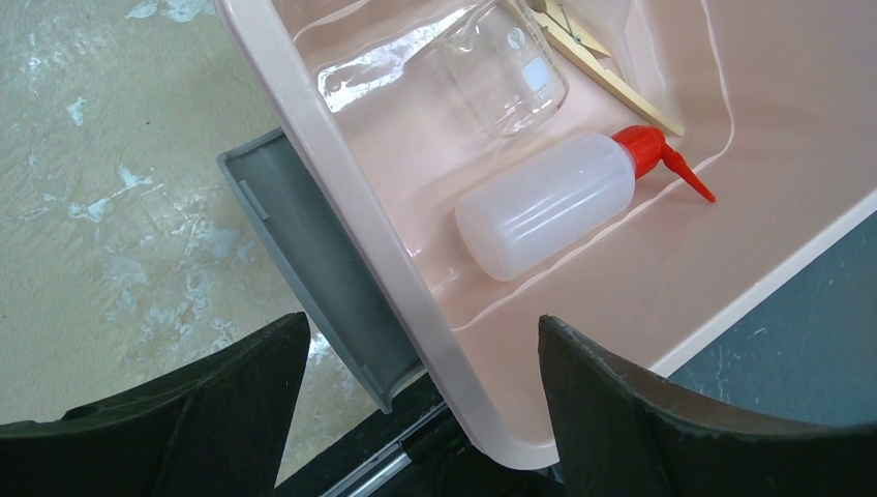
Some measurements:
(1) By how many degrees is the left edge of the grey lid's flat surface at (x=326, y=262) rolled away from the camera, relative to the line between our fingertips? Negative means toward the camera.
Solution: -30
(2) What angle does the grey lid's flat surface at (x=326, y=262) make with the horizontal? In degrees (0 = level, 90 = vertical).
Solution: 12°
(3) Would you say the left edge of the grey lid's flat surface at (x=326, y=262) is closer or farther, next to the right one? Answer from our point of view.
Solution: closer
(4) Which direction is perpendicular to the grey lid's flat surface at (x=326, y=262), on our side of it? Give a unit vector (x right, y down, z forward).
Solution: x=0.49, y=0.06, z=-0.87
